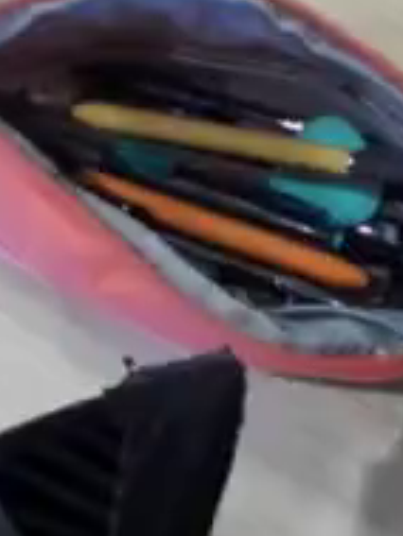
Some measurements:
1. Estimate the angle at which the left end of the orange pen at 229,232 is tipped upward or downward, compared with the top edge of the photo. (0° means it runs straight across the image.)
up by 21°
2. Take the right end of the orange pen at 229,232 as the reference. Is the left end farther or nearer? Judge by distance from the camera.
farther
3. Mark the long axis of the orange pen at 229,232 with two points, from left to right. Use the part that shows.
80,175 and 368,286
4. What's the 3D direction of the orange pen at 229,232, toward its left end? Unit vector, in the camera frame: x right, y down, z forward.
x=-0.89, y=-0.35, z=0.30
